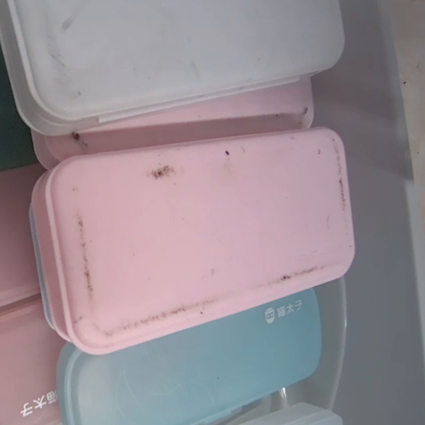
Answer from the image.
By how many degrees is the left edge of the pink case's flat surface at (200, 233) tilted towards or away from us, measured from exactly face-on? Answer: towards by 42°
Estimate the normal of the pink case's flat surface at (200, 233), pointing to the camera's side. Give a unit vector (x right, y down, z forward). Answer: (0.69, -0.05, -0.72)
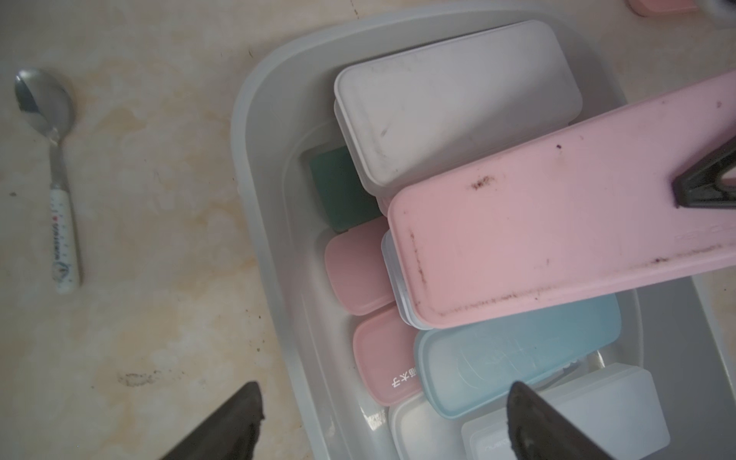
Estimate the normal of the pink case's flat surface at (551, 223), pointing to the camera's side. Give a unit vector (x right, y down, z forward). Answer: (-0.23, -0.08, -0.97)
